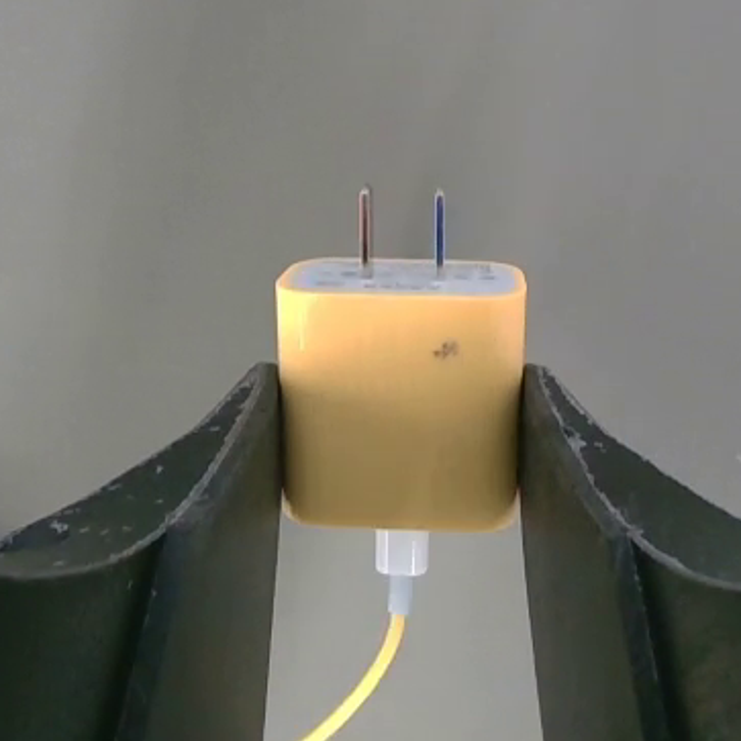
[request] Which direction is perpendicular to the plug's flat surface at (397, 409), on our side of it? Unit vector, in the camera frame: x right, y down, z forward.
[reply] [-0.04, 0.30, -0.95]
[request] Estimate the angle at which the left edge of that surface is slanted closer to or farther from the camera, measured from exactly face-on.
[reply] 1° farther.
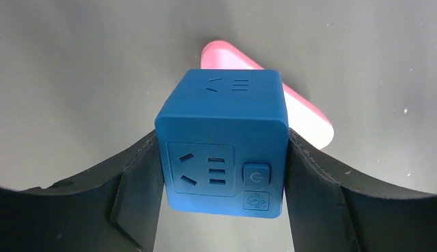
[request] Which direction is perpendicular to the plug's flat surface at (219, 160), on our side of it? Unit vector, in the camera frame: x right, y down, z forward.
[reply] [-0.15, 0.49, -0.86]
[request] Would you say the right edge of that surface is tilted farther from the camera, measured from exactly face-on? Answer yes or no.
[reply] No.
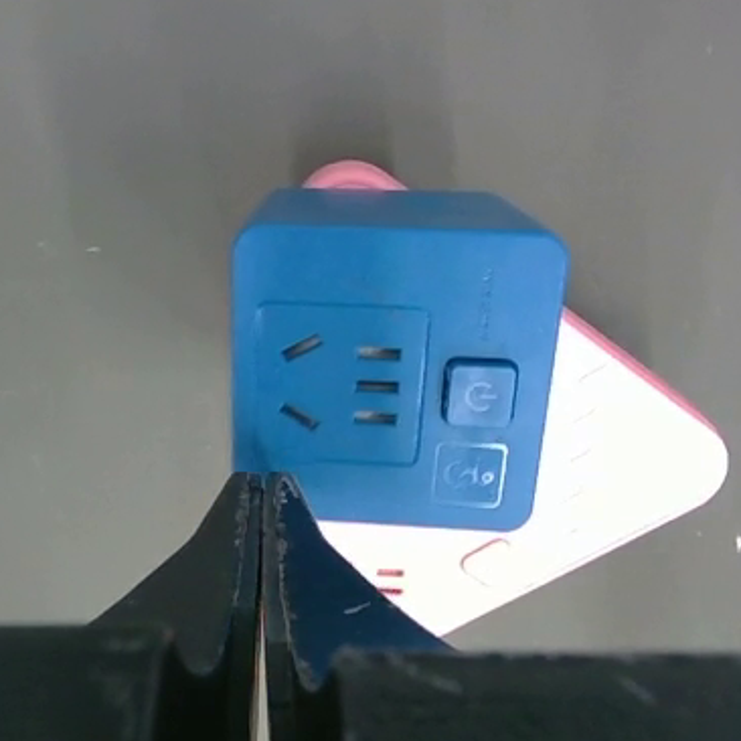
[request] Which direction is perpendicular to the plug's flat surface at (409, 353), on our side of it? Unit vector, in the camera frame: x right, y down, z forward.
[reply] [0.06, 0.29, -0.96]
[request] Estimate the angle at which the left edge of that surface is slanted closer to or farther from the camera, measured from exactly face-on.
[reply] 6° closer.
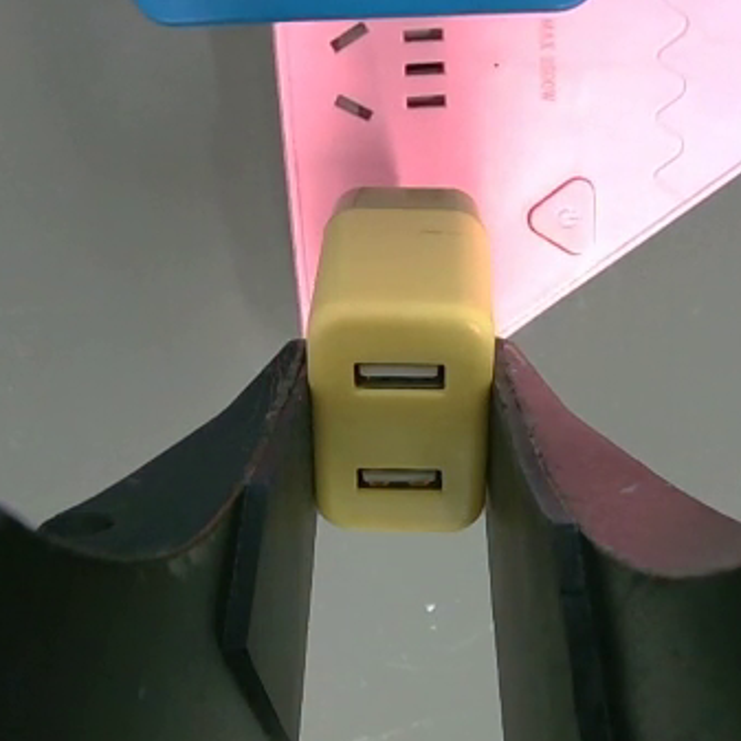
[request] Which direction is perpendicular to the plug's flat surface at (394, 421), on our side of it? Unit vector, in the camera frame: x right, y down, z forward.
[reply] [0.00, 0.49, -0.87]
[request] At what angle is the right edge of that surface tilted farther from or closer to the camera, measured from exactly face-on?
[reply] 1° farther.
